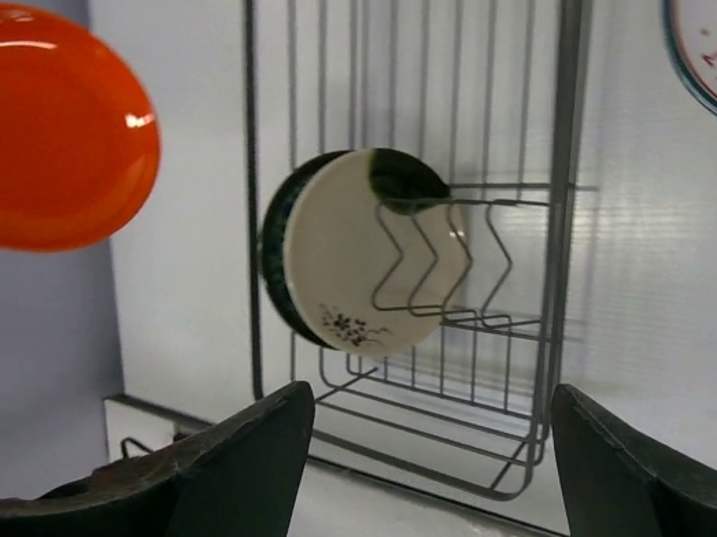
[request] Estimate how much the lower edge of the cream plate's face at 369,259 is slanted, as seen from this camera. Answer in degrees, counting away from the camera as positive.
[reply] 5
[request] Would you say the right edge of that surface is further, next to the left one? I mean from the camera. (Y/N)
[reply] Y
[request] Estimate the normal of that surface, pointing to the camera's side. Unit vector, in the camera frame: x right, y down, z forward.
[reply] [0.44, 0.10, -0.89]
